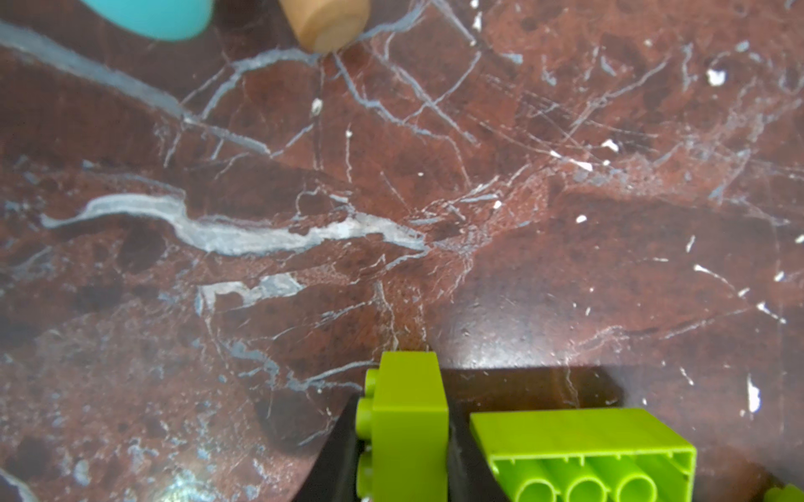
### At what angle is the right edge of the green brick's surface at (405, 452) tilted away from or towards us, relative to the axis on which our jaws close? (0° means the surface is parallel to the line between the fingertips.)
0°

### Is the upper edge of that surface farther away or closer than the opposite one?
Closer

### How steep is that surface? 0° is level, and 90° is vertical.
2°

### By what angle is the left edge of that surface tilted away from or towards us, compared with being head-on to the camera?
2° towards

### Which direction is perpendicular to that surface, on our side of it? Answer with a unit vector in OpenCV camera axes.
x=0.01, y=0.10, z=-1.00

